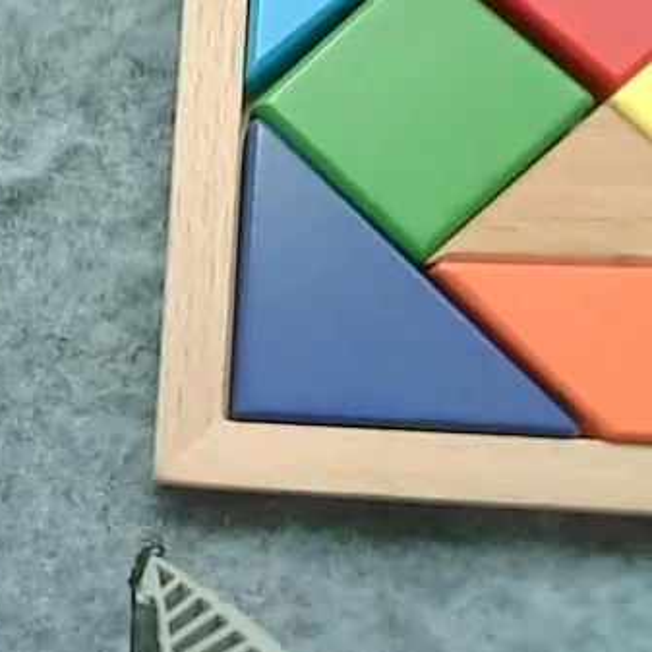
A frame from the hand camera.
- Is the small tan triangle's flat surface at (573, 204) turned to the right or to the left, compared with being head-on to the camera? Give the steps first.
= Normal (right, down, forward): x=0.18, y=-0.27, z=-0.95
Result: right
